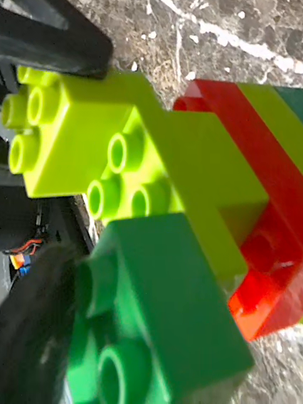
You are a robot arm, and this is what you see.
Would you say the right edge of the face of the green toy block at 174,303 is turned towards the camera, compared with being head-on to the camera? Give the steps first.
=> Normal (right, down, forward): x=0.29, y=-0.67, z=-0.68
Result: No
